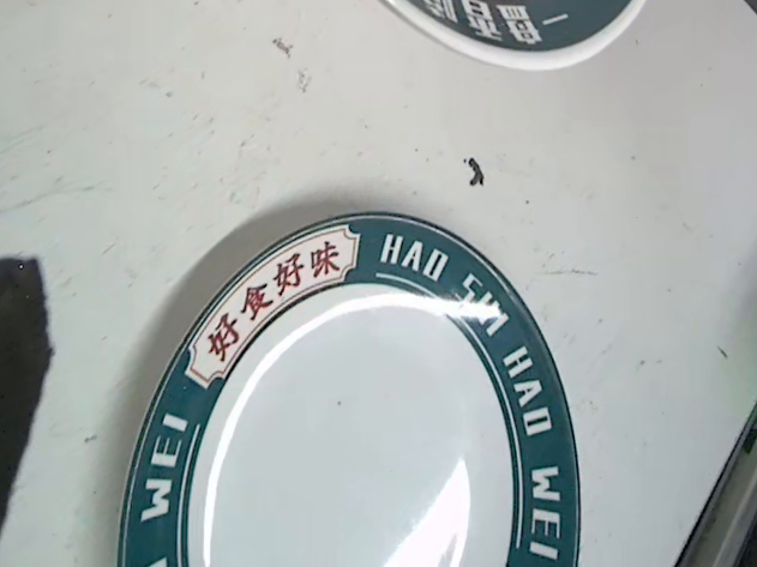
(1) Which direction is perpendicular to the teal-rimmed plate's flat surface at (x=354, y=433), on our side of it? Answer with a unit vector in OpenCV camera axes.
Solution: (0.39, -0.04, -0.92)
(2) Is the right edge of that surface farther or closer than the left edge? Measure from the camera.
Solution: farther
